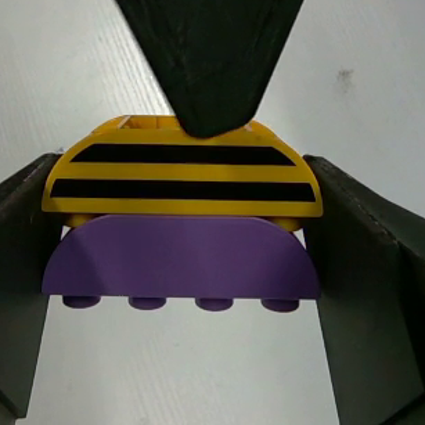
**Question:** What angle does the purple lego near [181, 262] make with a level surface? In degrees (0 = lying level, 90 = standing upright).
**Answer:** 13°.

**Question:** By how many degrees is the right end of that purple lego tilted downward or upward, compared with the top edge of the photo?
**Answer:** 1° down.

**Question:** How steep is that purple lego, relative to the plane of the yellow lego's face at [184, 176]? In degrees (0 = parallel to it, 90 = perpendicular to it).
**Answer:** 1°.

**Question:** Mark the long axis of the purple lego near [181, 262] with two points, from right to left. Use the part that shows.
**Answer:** [318, 263] and [45, 260]

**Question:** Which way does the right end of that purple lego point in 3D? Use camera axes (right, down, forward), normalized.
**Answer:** (1.00, 0.00, 0.01)

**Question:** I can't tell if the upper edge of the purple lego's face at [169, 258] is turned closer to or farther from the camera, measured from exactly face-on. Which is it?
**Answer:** Closer.

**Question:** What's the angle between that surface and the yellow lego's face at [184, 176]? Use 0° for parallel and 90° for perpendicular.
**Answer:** 13°.

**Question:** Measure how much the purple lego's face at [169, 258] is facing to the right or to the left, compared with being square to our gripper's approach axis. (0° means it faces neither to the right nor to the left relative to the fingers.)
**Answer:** 1° left.

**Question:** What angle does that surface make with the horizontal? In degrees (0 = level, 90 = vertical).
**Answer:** 28°.

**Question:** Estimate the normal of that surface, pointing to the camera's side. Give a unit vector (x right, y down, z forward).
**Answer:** (0.02, 0.33, -0.94)

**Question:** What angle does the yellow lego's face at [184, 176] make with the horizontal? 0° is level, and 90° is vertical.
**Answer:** 18°.

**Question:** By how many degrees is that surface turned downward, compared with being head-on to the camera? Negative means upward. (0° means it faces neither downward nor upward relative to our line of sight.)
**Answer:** 3

